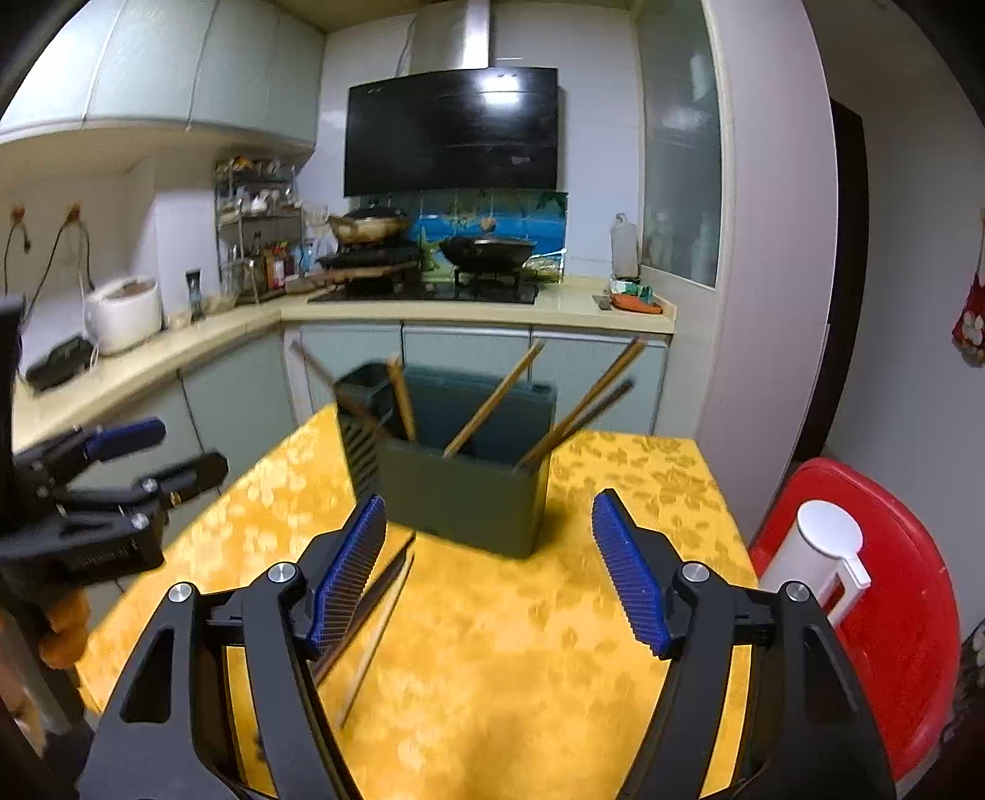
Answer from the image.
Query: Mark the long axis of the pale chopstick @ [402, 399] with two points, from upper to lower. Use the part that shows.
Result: [392, 357] and [414, 442]
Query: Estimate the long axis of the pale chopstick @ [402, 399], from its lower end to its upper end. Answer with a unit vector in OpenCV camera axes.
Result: (-0.04, -0.75, -0.66)
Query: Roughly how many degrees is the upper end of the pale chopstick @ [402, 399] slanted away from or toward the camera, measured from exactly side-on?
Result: 40° toward the camera
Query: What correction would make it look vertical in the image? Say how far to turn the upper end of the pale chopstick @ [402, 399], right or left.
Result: turn it 15° right
